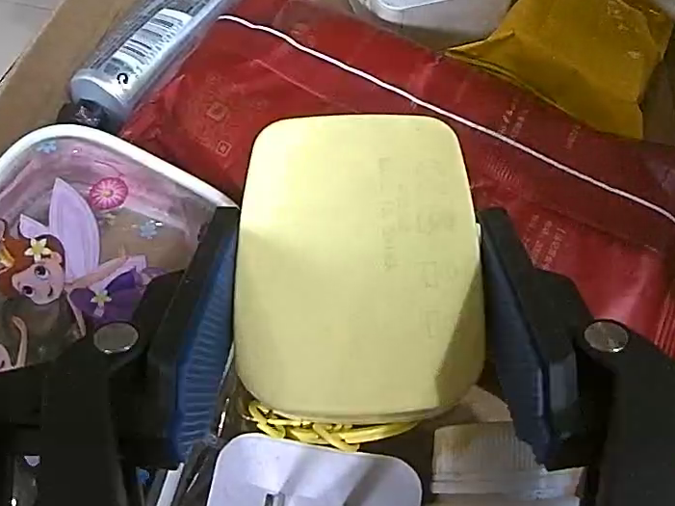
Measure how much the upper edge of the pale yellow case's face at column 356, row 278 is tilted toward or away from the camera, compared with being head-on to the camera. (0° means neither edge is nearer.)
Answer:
Away by 13 degrees
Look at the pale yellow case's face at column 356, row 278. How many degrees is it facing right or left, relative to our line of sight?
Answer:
0 degrees
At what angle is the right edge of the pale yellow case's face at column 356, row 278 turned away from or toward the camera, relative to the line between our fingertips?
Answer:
0 degrees
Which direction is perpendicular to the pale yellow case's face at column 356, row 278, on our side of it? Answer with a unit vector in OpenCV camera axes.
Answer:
(-0.02, -0.26, -0.96)
